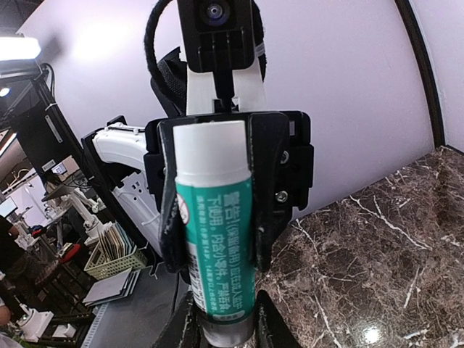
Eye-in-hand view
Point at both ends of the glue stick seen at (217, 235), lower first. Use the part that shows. (230, 347) and (206, 123)
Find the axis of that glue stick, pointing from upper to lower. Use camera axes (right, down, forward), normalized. (0.08, 0.97, 0.21)
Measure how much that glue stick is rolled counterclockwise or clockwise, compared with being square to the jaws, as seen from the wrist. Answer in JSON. {"direction": "CCW", "degrees": 5}
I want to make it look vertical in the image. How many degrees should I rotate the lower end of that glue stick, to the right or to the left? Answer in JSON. {"turn": "left", "degrees": 6}
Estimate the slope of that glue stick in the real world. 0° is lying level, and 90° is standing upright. 66°
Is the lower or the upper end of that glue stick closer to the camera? upper
